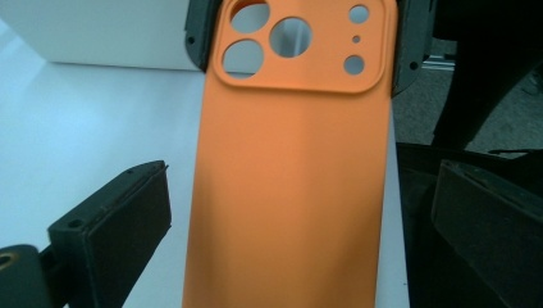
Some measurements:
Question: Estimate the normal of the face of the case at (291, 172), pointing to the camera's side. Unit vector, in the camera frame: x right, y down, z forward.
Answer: (-0.09, -0.07, -0.99)

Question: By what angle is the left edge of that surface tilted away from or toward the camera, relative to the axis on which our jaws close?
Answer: 5° away

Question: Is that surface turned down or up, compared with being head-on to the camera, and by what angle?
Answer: 0°

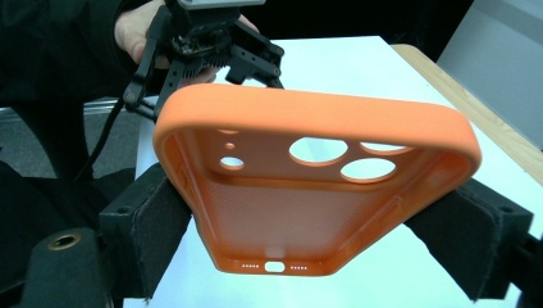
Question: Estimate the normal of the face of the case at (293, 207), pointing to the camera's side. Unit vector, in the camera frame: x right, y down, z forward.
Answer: (-0.04, 0.81, -0.58)

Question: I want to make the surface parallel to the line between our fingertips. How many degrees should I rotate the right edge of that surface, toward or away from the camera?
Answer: turn it 2° away from the camera

